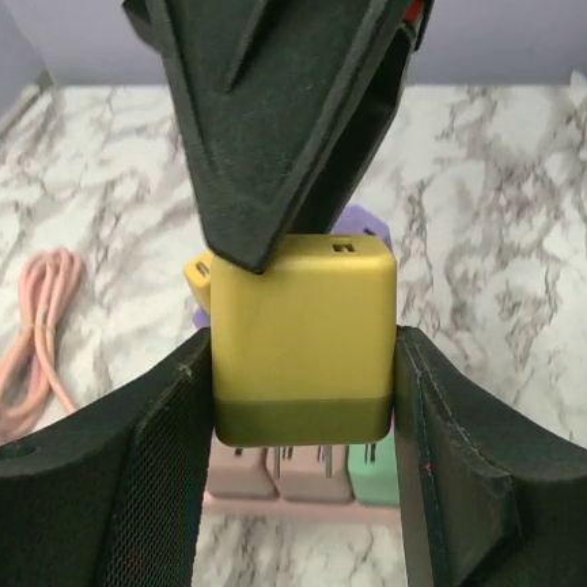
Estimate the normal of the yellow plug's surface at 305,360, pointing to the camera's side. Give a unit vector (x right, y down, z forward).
(0.00, 0.28, -0.96)

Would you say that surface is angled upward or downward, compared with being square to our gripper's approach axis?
Up

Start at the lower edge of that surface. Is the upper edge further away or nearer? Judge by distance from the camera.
Nearer

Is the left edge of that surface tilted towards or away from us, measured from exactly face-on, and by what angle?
1 deg towards

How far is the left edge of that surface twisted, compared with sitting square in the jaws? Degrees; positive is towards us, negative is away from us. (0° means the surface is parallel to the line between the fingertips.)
3

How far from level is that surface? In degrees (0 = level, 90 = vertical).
56 deg

